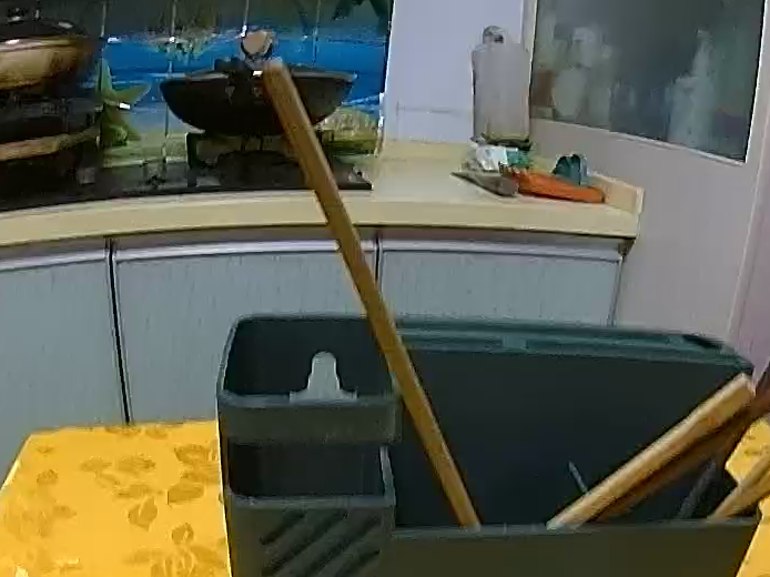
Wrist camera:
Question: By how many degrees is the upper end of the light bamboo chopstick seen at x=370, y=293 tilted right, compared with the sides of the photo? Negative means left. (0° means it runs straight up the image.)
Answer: -23

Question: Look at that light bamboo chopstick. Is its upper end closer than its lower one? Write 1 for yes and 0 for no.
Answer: 1

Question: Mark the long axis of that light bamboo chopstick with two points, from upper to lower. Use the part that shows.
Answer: x=267, y=61 and x=469, y=530

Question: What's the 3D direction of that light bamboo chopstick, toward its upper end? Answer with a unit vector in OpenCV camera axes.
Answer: [-0.35, -0.86, -0.37]

